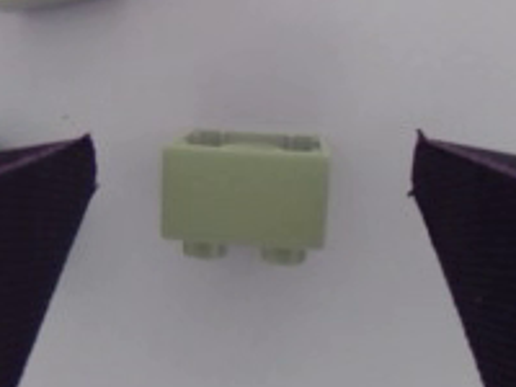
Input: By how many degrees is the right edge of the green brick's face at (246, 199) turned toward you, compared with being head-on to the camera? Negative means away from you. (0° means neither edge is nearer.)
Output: 5
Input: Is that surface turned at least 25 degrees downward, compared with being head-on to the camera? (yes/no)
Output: No
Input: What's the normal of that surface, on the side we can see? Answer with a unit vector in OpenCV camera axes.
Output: (-0.07, 0.22, -0.97)
